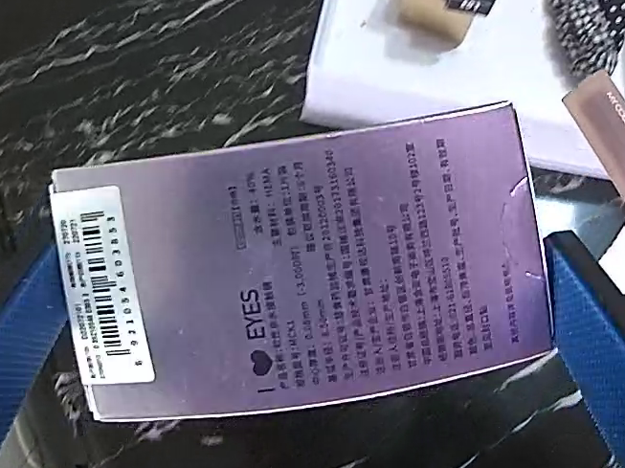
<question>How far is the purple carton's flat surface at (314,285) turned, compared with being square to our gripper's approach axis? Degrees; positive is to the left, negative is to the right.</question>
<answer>-1</answer>
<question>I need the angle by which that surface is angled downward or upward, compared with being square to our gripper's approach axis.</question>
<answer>30° up</answer>
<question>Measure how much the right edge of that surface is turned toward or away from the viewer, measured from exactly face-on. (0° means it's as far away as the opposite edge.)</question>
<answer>3° away</answer>
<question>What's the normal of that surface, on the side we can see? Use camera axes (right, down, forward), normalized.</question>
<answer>(0.05, 0.03, -1.00)</answer>
